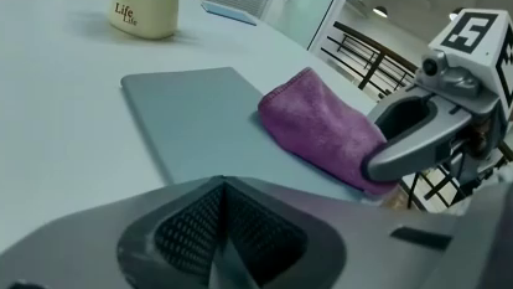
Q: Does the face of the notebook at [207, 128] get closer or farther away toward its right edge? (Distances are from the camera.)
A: farther away
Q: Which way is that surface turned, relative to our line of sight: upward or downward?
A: upward
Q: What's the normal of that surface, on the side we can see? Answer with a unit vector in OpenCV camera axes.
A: [0.43, -0.62, -0.65]
